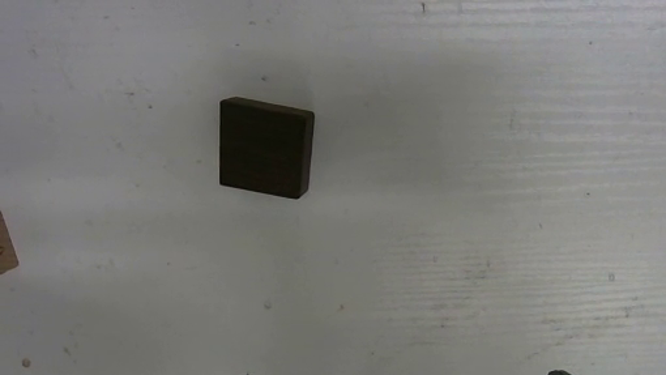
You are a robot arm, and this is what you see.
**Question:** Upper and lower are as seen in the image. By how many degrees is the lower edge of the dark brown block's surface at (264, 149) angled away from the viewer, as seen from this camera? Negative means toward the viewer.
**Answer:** 11

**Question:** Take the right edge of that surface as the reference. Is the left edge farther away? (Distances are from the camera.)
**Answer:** Yes

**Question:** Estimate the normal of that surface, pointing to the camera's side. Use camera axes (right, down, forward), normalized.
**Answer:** (-0.18, 0.24, -0.95)

